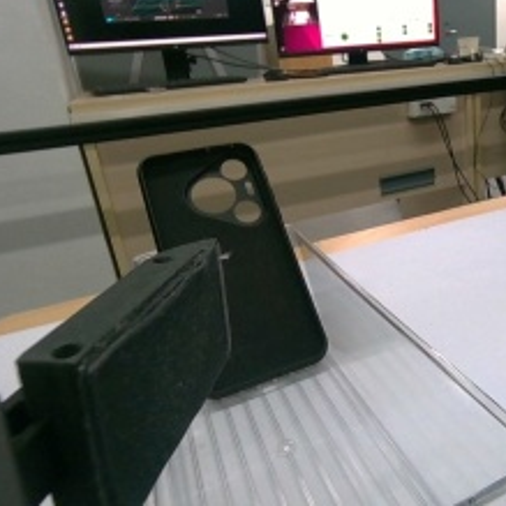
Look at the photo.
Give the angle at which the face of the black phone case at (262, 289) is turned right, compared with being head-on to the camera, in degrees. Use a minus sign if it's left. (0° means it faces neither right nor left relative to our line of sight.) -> 2
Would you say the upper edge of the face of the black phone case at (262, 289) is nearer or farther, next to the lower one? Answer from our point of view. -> farther
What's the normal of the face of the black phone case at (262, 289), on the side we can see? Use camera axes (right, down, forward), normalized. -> [0.02, -0.44, -0.90]
